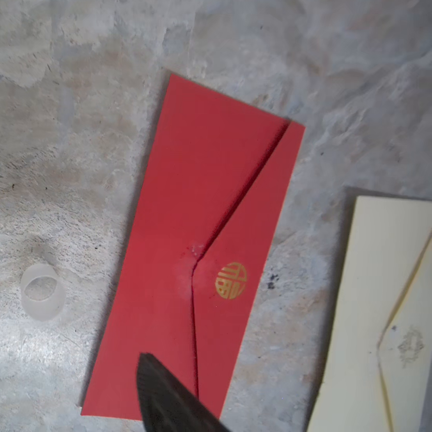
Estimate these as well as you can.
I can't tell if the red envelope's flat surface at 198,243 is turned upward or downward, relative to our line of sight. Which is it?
Downward.
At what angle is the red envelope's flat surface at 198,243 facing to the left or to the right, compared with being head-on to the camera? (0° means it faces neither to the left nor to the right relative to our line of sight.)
To the right by 38 deg.
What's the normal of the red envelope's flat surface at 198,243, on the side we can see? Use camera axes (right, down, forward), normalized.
(0.64, 0.11, -0.76)
